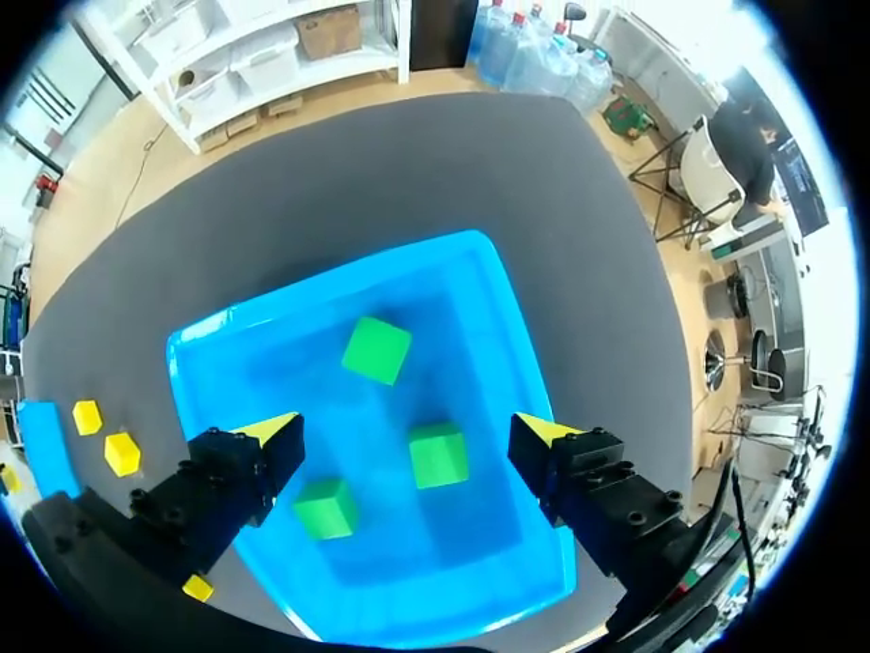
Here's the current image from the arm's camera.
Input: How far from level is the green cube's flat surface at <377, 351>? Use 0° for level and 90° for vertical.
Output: 2°.
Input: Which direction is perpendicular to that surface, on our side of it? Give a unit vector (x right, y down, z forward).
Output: x=0.13, y=-0.11, z=-0.99
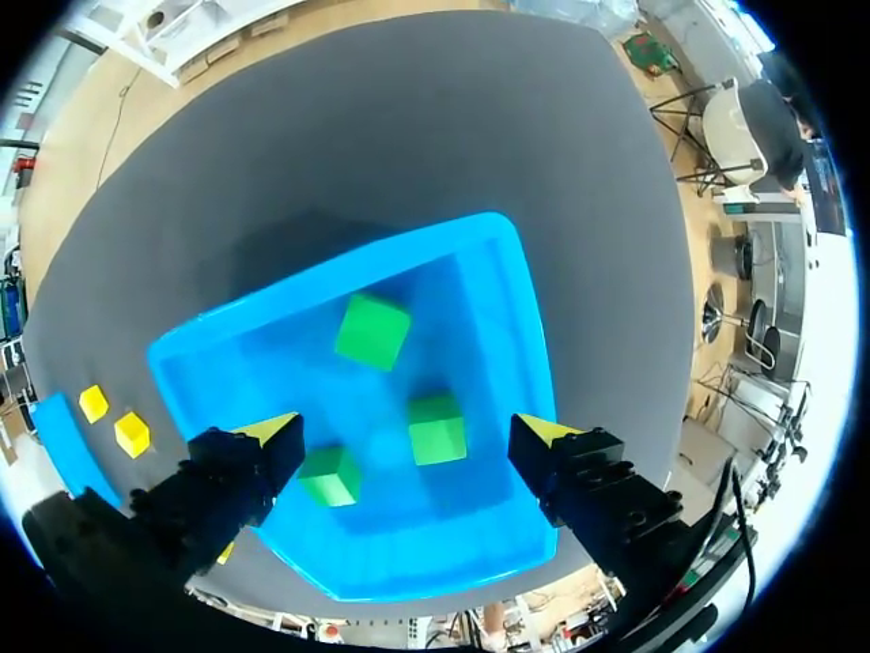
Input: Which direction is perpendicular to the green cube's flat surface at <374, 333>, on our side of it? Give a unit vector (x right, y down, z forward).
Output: x=0.14, y=0.21, z=-0.97
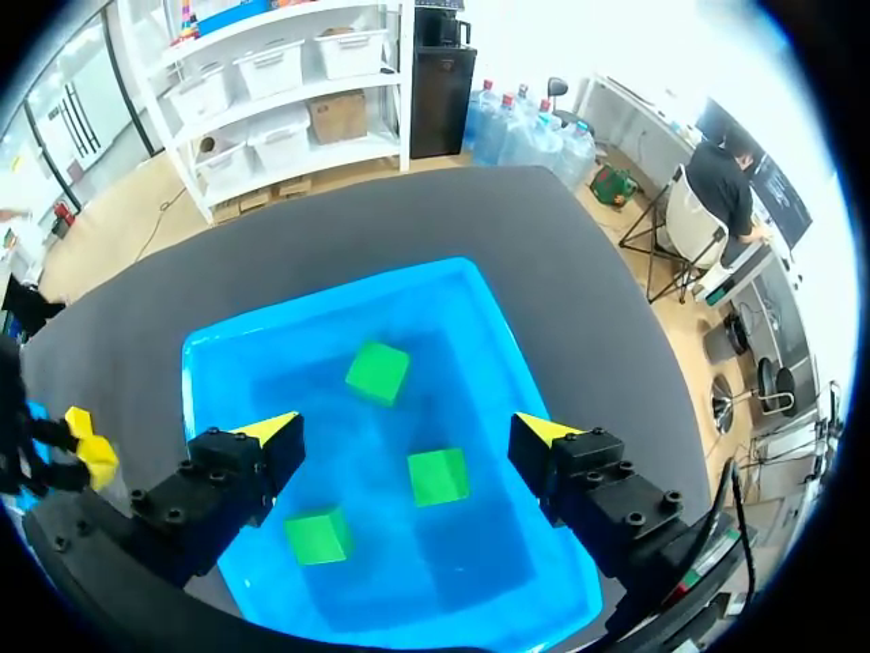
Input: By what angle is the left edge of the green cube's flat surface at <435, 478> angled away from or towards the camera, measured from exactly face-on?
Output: Towards the camera by 6°.
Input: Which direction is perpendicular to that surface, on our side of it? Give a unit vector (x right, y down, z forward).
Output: x=0.10, y=-0.43, z=-0.90
